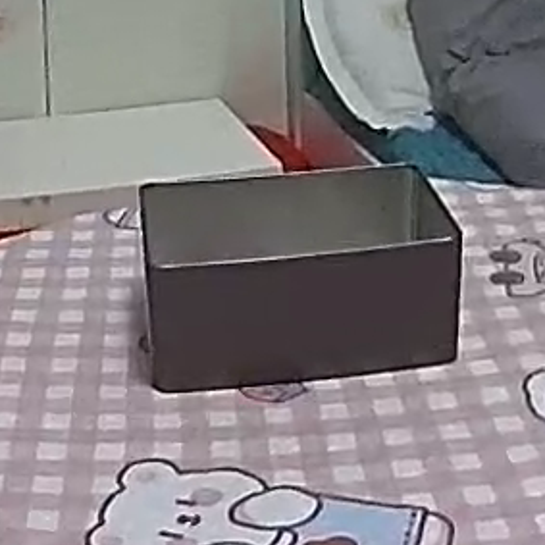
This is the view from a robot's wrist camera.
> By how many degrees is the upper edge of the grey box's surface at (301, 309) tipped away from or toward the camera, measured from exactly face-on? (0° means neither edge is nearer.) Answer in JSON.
{"direction": "toward", "degrees": 29}
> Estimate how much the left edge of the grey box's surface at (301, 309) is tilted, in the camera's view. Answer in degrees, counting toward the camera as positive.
11
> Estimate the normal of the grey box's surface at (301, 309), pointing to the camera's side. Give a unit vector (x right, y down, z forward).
x=0.14, y=0.46, z=-0.88
